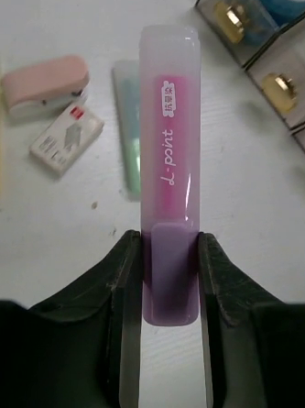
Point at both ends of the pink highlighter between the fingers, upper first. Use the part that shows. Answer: column 171, row 25 and column 170, row 325
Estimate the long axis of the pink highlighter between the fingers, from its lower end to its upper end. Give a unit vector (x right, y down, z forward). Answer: (0.00, -1.00, -0.04)
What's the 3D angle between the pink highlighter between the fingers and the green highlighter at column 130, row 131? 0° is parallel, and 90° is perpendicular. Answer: 11°
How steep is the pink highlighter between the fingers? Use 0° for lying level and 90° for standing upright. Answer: 10°
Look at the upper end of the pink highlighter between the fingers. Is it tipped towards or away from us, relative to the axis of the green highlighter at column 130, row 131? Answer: towards us
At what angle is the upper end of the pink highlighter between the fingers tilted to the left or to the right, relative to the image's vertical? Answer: 0°
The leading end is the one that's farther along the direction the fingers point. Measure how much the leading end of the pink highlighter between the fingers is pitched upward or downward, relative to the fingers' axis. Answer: upward by 41°
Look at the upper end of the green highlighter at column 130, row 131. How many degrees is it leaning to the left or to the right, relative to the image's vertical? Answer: to the left by 4°
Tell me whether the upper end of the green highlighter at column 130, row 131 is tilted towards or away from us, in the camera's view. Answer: away from us
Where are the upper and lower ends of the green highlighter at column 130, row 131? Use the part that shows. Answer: column 125, row 60 and column 134, row 197
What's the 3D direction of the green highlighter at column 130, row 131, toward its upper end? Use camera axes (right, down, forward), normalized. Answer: (-0.08, -0.99, 0.13)
